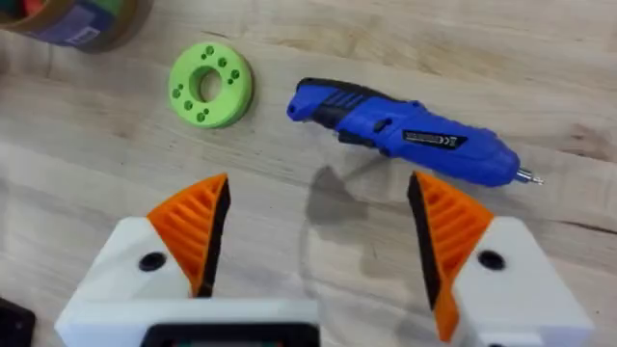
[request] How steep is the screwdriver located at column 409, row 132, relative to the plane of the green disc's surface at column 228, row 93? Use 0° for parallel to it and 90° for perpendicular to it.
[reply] 11°
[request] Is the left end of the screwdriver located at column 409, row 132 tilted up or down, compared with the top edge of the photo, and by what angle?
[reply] 21° up
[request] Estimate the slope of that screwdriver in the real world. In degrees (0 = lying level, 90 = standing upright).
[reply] 11°
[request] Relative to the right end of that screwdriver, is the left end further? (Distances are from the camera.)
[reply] yes
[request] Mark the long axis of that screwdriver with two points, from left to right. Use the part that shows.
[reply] column 295, row 87 and column 542, row 183
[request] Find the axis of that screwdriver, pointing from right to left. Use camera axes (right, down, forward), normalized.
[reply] [-0.83, -0.41, 0.39]
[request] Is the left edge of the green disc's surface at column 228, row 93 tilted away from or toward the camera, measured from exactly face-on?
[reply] away from the camera
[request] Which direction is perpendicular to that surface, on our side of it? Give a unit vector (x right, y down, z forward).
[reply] [-0.23, 0.03, -0.97]
